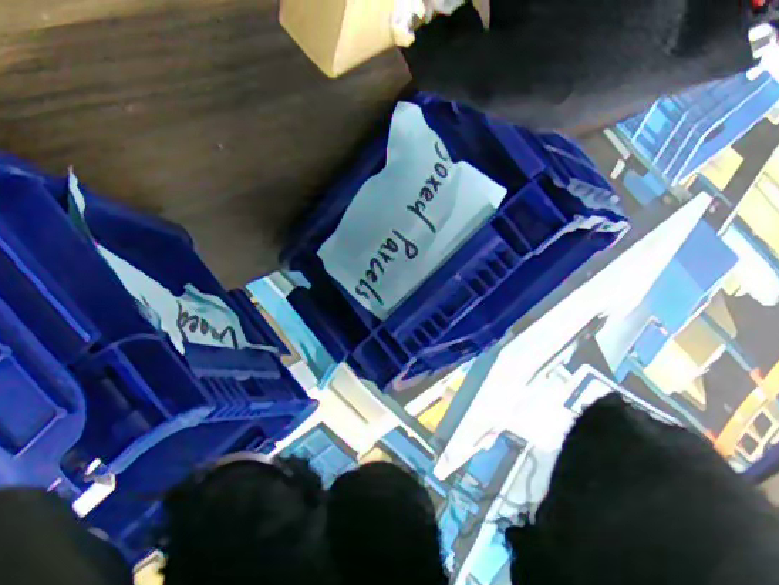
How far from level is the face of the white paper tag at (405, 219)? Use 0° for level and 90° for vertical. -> 82°
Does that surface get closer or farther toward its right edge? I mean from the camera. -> closer
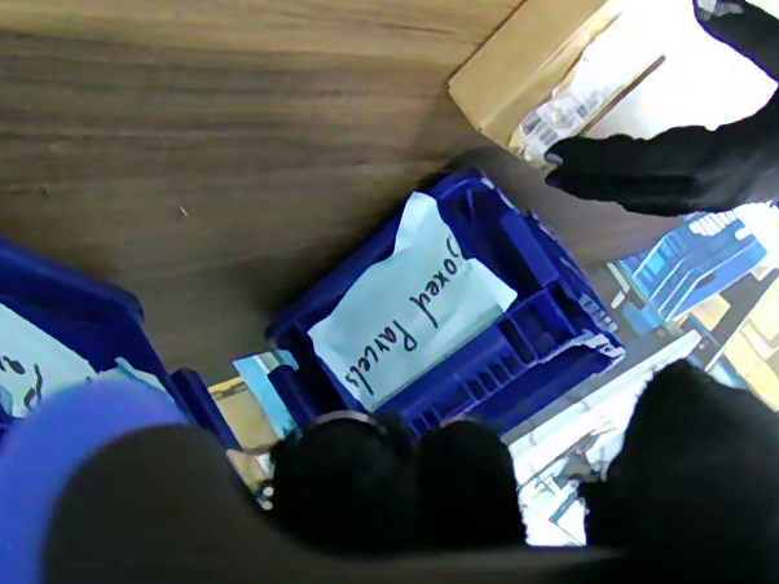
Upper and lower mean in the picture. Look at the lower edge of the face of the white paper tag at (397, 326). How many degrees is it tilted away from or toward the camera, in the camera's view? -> away by 7°
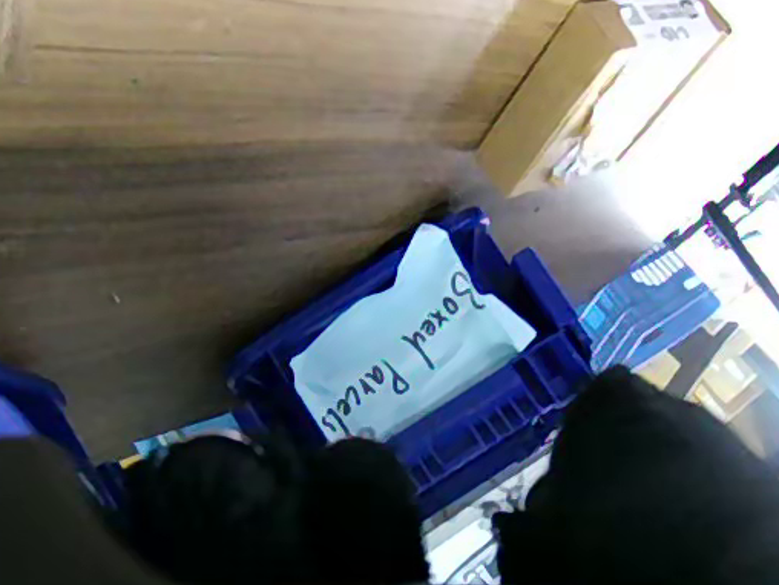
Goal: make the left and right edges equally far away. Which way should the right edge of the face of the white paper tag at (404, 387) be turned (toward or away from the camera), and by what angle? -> turn it away from the camera by 1°
